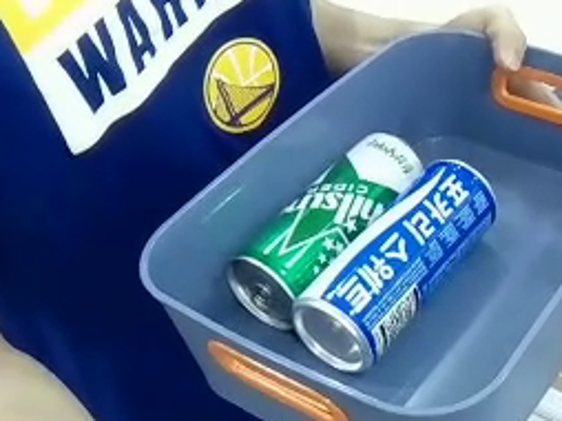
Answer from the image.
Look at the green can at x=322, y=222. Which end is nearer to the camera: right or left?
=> Left
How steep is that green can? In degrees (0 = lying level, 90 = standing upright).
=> 3°
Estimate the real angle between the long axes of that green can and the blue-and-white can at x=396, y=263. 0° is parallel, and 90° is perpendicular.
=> 1°
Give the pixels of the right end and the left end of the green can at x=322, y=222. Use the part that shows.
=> x=407, y=144 and x=240, y=303
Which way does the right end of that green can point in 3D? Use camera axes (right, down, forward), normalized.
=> [0.64, -0.60, 0.48]
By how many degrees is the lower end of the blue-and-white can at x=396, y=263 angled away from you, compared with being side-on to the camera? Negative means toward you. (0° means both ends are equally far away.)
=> -33
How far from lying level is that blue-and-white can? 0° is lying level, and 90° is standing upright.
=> 2°
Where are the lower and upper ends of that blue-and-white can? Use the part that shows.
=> x=315, y=353 and x=479, y=174
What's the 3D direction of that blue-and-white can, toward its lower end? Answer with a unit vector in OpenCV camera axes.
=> [-0.63, 0.60, -0.48]
